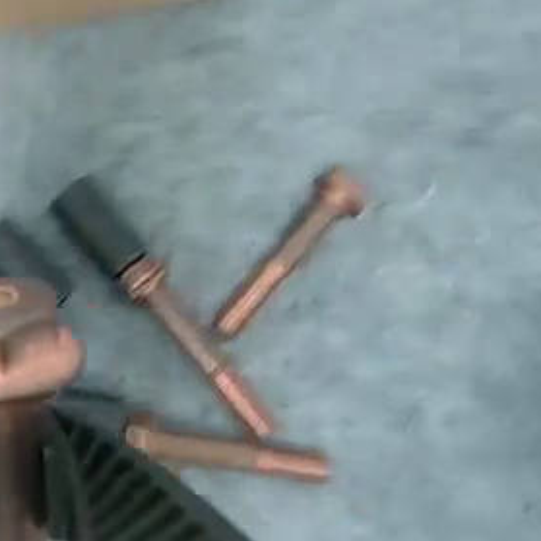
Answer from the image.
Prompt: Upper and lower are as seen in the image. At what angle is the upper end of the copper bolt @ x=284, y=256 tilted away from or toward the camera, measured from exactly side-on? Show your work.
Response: Ends: upper x=353, y=177; lower x=217, y=332
Axis, lower to upper (right, down, forward): x=0.61, y=-0.71, z=0.35
Result: Away by 22°

